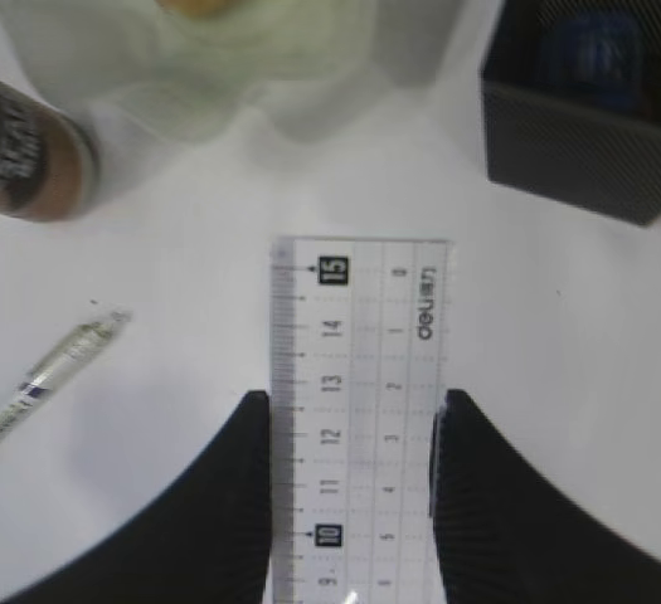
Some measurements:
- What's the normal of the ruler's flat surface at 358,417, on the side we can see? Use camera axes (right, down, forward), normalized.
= x=-0.06, y=0.20, z=-0.98
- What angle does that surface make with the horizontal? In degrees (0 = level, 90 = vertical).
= 19 degrees.
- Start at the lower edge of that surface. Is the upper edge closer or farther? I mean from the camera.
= Closer.
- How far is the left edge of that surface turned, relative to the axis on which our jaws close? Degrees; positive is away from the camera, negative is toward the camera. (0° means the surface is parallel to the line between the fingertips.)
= 3
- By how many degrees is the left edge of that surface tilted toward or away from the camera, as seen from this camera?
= 1 degree away.
